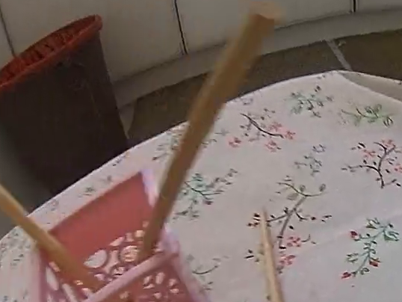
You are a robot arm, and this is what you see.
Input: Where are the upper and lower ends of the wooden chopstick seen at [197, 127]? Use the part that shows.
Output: [270, 5] and [143, 258]
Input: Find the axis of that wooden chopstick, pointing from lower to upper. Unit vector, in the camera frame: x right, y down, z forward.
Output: [0.30, -0.62, -0.73]
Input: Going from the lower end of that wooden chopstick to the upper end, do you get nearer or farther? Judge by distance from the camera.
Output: nearer
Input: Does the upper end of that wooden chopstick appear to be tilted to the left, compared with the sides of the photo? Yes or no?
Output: no
